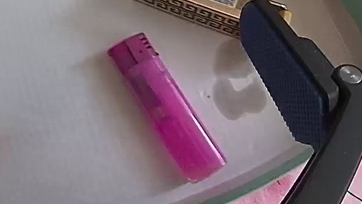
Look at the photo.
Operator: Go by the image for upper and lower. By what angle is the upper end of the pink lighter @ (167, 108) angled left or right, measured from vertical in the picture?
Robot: left by 32°
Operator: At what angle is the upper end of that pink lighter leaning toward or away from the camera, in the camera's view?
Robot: toward by 2°
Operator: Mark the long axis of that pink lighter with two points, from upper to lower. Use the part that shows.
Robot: (124, 39) and (210, 175)
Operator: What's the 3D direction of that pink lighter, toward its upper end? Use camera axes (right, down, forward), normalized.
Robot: (-0.53, -0.85, -0.04)
